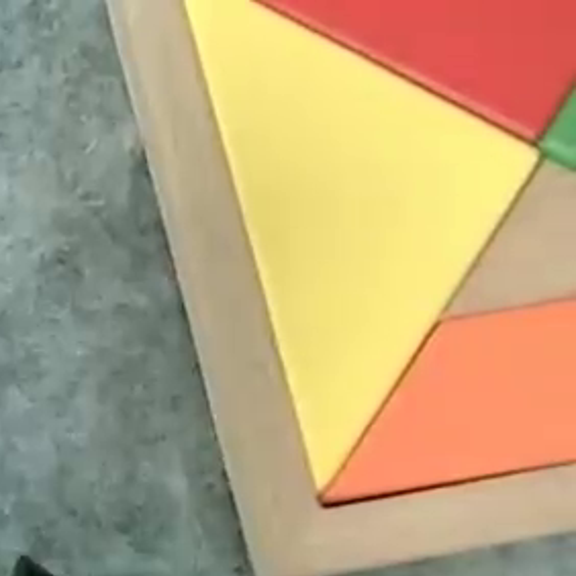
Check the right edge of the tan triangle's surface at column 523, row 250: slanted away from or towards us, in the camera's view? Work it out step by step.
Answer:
Normal (right, down, forward): [0.25, -0.37, -0.90]
Result: away
